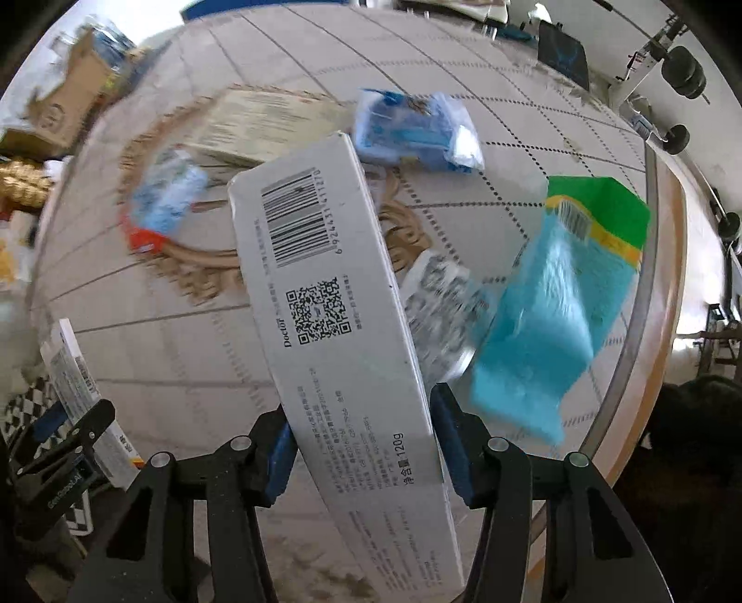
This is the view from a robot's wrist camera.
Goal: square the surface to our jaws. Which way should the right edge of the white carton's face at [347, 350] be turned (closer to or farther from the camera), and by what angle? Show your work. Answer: Normal (right, down, forward): [-0.07, 0.07, -0.99]
Line between the fingertips: [1.00, 0.00, 0.01]
Result: turn it farther from the camera by 5 deg
